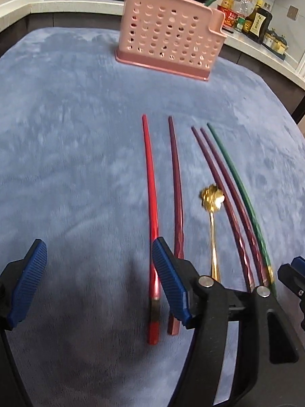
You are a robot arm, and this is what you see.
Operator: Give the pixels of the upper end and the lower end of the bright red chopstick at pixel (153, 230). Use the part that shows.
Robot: (144, 114) and (151, 344)
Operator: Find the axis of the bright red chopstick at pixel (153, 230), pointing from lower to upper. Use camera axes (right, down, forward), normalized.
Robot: [-0.06, -0.90, 0.43]
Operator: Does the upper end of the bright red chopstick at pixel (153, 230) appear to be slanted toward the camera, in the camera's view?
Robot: No.
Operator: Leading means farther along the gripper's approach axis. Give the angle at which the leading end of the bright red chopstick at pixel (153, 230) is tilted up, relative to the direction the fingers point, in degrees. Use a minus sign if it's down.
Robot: 44
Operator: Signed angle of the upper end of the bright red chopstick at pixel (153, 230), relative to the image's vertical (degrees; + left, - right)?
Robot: 2
